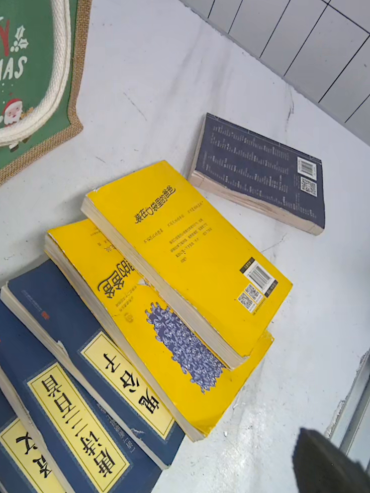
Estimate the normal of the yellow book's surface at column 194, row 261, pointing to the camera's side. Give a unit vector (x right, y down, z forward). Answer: x=0.47, y=-0.59, z=-0.65
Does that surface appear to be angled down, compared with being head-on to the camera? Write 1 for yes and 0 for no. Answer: 0
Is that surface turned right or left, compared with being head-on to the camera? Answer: Right.
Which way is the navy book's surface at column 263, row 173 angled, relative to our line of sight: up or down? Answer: Up.
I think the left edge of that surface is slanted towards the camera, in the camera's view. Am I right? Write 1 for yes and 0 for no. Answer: 1
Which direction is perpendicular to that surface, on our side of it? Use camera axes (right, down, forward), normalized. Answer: x=0.36, y=-0.51, z=-0.78
